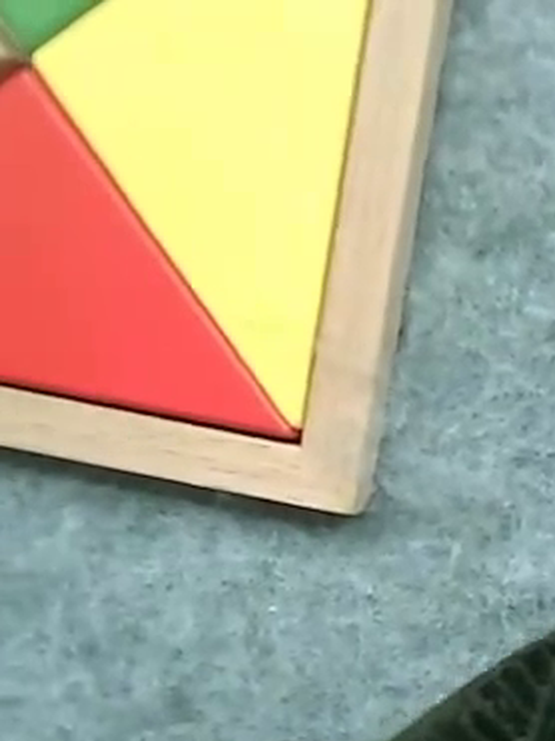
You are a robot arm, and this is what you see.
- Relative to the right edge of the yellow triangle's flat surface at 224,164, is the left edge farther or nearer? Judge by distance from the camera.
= Farther
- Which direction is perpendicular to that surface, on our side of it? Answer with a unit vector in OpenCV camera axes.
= [-0.35, 0.04, -0.94]
